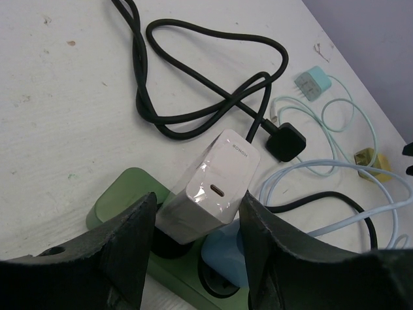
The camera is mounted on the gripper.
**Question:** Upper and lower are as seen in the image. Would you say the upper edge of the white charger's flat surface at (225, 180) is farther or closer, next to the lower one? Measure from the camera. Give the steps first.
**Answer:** Normal (right, down, forward): [0.43, -0.46, -0.78]
Result: Farther.

